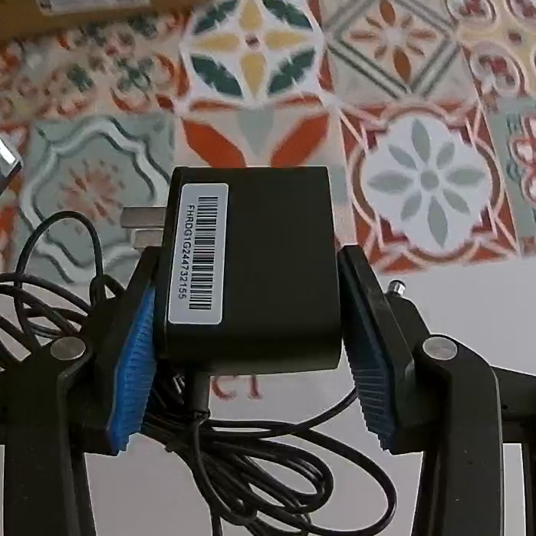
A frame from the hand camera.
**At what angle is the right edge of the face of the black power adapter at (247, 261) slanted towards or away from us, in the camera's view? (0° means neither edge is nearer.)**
Towards by 3 degrees.

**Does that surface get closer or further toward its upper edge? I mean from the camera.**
Further.

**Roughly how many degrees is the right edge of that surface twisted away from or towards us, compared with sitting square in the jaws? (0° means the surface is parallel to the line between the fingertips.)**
Towards by 3 degrees.

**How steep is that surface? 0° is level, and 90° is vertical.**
12 degrees.

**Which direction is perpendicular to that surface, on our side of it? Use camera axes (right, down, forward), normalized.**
x=-0.01, y=-0.42, z=-0.91

